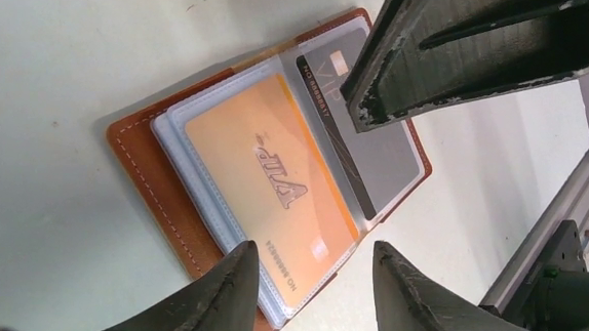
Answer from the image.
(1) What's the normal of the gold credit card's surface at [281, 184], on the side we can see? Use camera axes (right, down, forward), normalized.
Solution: x=0.65, y=-0.14, z=-0.75
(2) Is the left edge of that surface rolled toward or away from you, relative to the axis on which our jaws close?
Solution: toward
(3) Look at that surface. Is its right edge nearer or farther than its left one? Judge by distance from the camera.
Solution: farther
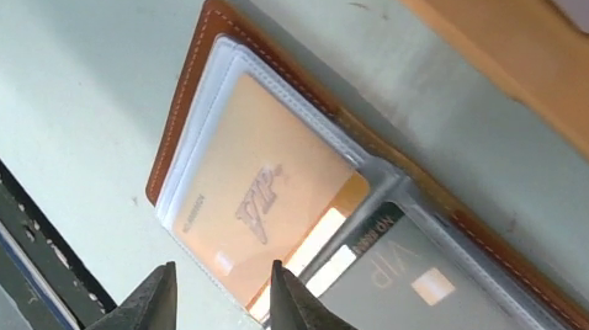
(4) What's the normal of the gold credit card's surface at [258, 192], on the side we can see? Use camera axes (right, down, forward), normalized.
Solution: x=-0.56, y=0.34, z=-0.76
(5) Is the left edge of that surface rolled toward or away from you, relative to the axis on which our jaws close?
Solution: away
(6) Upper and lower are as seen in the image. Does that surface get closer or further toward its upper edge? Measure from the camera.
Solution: closer
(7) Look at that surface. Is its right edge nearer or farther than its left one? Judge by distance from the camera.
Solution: nearer
